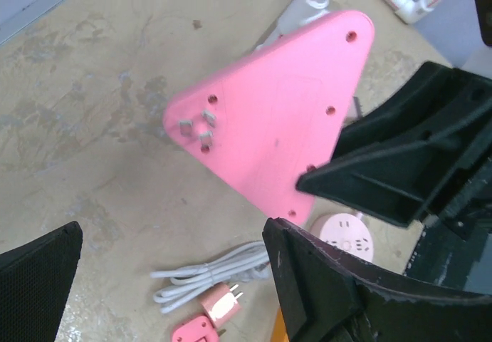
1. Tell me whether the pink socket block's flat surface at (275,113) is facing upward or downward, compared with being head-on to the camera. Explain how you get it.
Normal (right, down, forward): (0.16, 0.48, -0.86)
Result: Down
